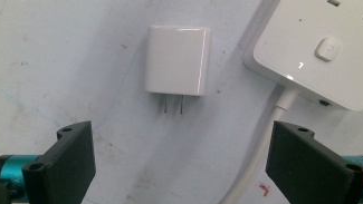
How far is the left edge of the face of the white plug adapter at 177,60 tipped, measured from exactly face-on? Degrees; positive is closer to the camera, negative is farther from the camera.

-4

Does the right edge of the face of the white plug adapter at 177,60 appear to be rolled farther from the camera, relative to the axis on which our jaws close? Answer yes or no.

no

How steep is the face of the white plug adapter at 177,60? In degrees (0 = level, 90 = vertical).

0 degrees

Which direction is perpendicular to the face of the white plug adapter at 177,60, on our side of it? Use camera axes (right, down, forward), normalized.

(-0.05, 0.02, -1.00)

